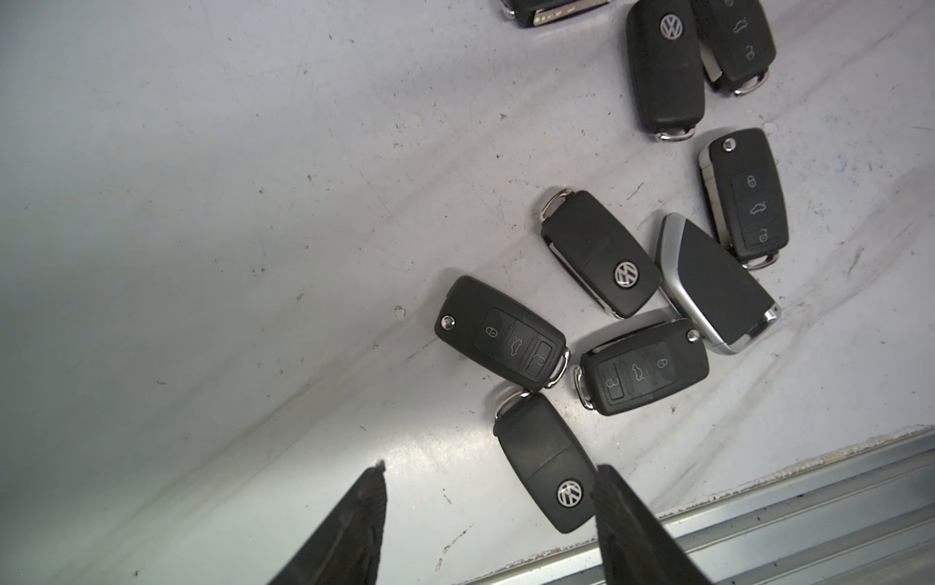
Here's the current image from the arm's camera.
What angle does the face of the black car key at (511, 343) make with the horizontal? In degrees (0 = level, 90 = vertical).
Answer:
6 degrees
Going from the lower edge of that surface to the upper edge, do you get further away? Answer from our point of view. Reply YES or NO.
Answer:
NO
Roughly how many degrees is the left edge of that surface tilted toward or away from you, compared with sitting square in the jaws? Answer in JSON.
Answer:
{"direction": "toward", "degrees": 4}
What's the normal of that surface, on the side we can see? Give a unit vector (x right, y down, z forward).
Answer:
x=0.05, y=0.11, z=-0.99
